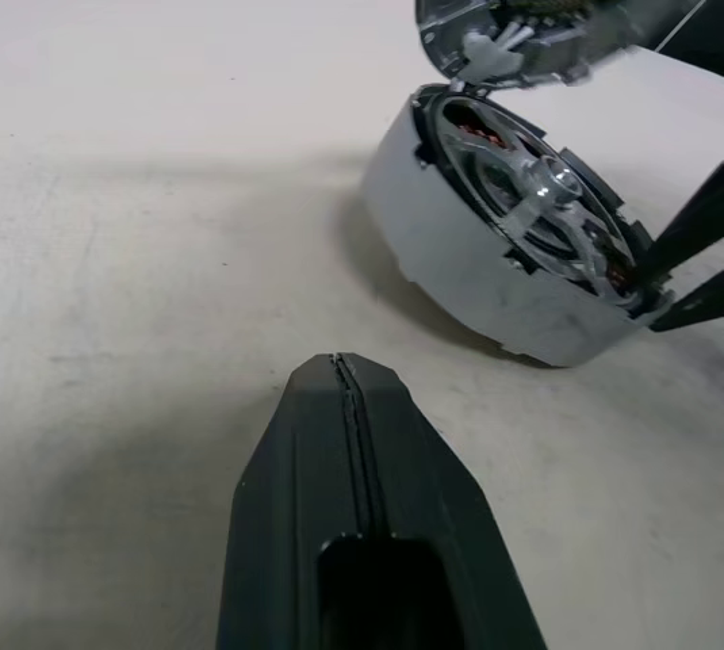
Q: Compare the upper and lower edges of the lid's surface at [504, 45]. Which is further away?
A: Lower
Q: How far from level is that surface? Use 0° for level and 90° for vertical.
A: 70°
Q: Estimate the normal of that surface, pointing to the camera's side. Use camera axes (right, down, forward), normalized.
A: [-0.22, 0.83, -0.52]
